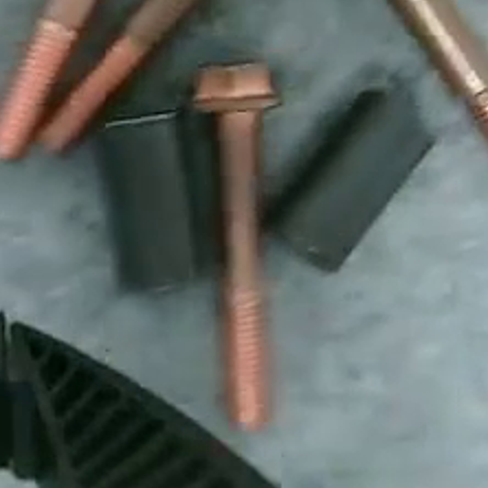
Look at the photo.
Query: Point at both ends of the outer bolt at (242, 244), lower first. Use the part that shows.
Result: (248, 427) and (237, 65)
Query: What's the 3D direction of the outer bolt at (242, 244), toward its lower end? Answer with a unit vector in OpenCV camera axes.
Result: (0.02, 0.98, 0.22)
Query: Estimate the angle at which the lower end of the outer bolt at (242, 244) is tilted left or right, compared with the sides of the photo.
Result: 2 degrees right
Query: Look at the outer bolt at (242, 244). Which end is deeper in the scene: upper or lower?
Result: Lower
